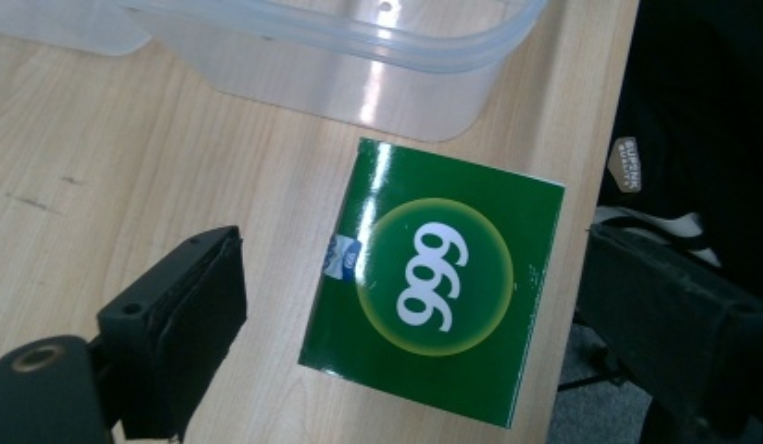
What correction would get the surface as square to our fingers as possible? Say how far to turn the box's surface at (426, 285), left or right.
turn it right by 6 deg
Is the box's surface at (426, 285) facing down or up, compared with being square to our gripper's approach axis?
up
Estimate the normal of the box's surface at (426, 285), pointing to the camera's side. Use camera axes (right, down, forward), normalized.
x=-0.07, y=-0.12, z=-0.99
